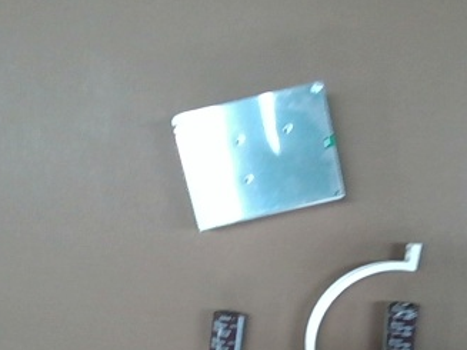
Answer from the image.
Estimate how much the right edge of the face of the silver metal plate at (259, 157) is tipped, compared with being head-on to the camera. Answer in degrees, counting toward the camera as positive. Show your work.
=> Normal (right, down, forward): x=-0.05, y=-0.02, z=-1.00
Result: 0
